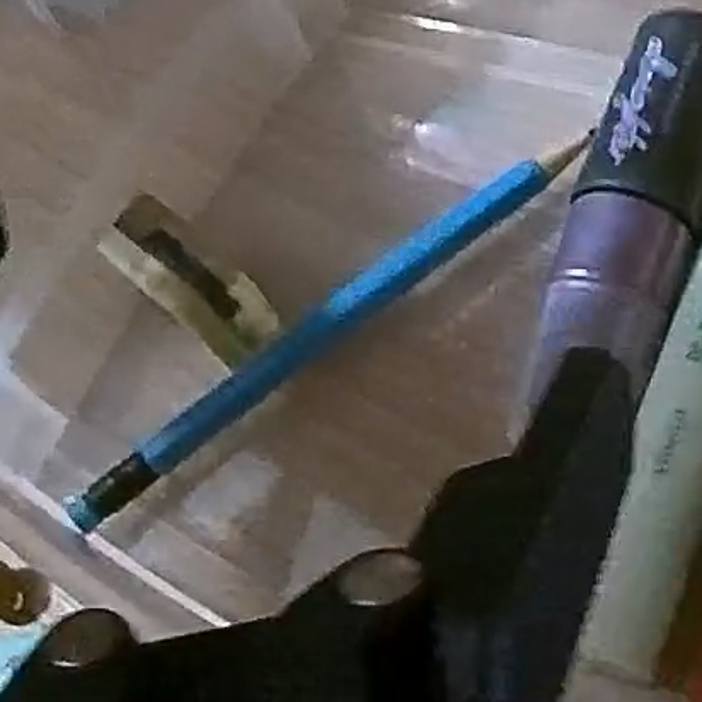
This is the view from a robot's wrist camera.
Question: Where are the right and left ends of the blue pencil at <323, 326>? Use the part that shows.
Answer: <587, 135> and <71, 522>

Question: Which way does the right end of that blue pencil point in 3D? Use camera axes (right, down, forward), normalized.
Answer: [0.81, -0.59, -0.05]

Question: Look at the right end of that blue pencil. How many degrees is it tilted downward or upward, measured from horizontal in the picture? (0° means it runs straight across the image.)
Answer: Up by 37 degrees

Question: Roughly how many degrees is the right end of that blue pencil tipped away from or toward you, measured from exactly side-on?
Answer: Toward by 4 degrees

